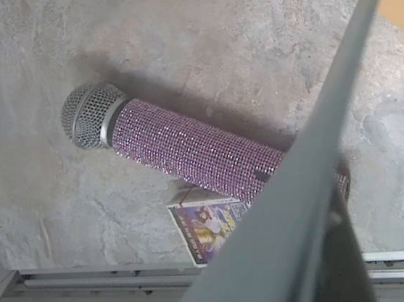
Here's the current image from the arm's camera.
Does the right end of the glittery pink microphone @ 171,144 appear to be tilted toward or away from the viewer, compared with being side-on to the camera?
Toward

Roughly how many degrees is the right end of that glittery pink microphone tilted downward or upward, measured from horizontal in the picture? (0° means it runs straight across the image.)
Down by 20 degrees

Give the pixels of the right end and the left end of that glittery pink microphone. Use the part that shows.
275,182 and 63,104

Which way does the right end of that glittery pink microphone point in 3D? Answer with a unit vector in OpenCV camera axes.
[0.87, 0.31, -0.39]

